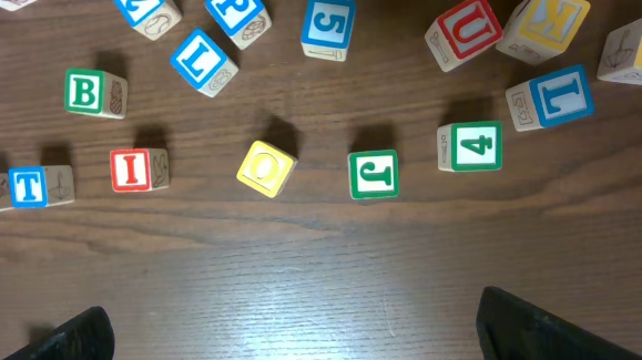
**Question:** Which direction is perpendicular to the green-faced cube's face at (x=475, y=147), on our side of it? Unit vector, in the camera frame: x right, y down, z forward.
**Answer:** [-0.05, 0.07, -1.00]

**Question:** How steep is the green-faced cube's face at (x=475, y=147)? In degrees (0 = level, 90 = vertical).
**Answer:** 1°.

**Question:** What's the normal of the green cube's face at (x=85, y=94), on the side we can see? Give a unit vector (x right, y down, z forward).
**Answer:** [-0.03, 0.06, -1.00]

